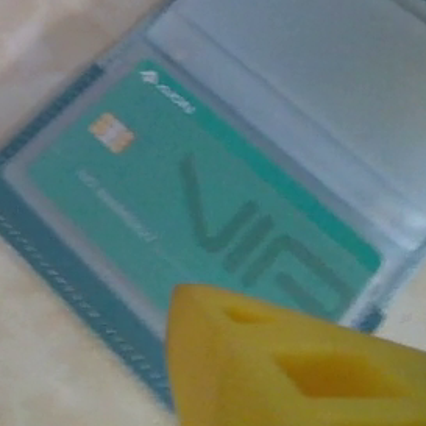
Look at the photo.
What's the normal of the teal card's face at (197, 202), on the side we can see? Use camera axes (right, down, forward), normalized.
(0.26, -0.26, -0.93)
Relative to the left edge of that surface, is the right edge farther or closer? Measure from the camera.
Farther
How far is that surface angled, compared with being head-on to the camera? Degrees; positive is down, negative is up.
-16
